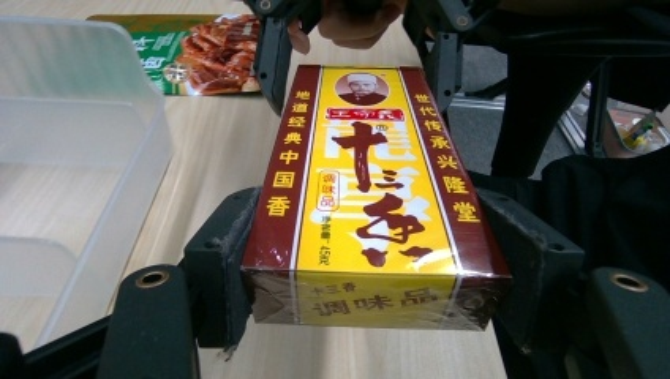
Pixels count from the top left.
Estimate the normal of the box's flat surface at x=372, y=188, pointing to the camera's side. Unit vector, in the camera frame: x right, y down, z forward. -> (0.02, -0.73, -0.68)
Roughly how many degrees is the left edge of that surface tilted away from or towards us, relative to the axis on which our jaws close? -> towards by 1°
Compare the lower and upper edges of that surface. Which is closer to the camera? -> lower
